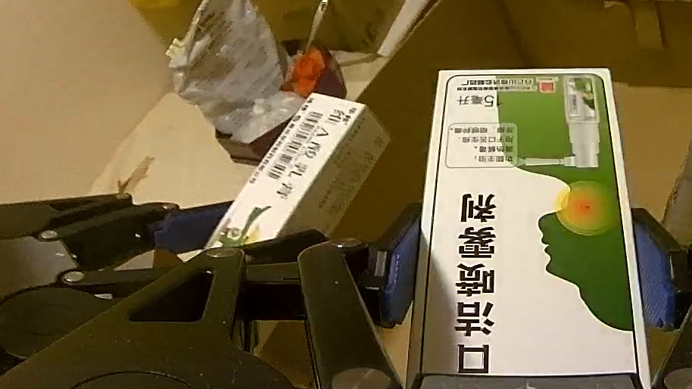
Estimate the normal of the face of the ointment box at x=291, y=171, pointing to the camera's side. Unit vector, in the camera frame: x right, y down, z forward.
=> x=-0.49, y=-0.53, z=-0.69
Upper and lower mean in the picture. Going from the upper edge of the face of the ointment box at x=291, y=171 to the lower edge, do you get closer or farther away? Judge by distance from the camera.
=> Closer.
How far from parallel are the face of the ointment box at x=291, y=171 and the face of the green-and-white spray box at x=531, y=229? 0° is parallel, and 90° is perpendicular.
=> 15 degrees.
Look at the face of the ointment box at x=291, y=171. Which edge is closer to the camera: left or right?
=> Right.
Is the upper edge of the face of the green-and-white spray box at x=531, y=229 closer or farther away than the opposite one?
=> Farther away.
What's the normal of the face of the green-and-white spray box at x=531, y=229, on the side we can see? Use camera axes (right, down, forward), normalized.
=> x=-0.26, y=-0.55, z=-0.80
